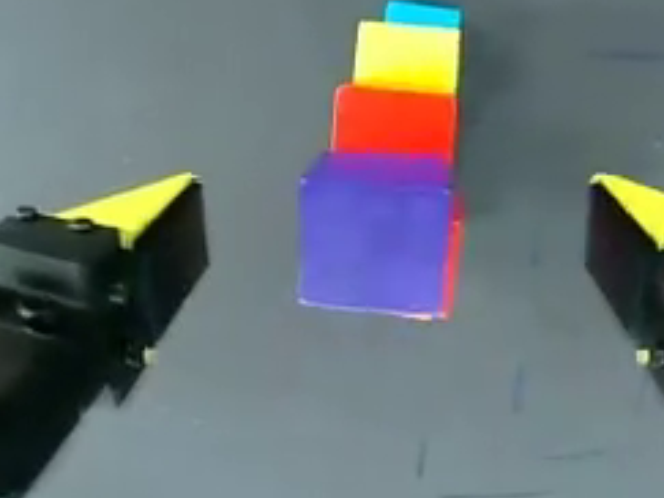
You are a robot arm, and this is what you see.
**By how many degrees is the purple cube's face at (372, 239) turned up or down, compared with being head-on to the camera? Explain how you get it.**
Normal (right, down, forward): [-0.13, 0.48, -0.87]
Result: 28° down.

